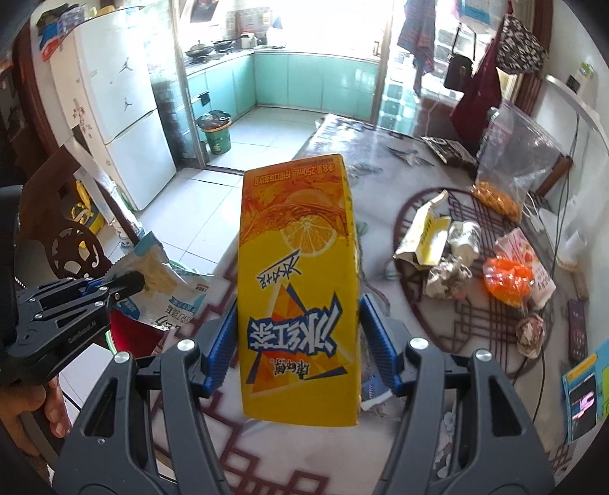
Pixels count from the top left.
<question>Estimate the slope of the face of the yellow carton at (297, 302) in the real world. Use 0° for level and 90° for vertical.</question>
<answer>25 degrees</answer>
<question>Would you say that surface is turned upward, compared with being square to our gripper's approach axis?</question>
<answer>yes</answer>
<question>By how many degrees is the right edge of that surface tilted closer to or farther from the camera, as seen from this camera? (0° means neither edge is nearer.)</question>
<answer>closer to the camera by 15 degrees</answer>
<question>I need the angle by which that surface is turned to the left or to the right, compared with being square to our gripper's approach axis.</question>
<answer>to the left by 16 degrees</answer>
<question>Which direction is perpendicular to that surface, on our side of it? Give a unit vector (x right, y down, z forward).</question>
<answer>x=-0.22, y=-0.25, z=-0.94</answer>
